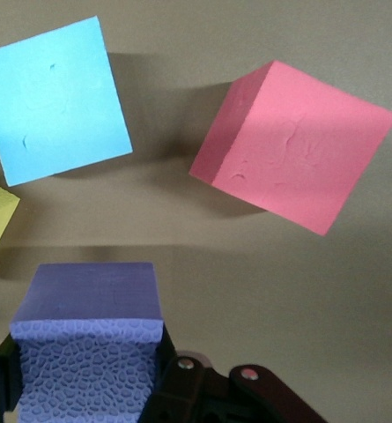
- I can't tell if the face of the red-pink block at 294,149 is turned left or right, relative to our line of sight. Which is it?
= right
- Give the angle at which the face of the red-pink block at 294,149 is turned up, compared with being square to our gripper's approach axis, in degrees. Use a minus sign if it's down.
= -6
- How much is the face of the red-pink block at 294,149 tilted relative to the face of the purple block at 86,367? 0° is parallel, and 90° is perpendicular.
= 4 deg
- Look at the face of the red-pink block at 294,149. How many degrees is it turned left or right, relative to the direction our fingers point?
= left by 4 deg
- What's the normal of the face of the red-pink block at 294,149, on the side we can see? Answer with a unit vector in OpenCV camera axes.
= x=0.17, y=0.18, z=-0.97
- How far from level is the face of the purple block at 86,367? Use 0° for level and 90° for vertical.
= 4 deg
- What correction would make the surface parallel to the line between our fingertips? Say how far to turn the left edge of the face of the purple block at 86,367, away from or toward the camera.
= turn it toward the camera by 1 deg
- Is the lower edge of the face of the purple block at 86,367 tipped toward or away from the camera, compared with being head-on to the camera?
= away
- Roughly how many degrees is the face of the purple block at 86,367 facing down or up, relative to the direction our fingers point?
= down by 4 deg
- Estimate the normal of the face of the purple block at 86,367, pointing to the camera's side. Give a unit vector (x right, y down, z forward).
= x=0.22, y=0.14, z=-0.96
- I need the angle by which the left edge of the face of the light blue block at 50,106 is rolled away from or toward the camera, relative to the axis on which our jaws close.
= away by 3 deg
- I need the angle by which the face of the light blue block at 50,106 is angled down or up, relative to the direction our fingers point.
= down by 6 deg
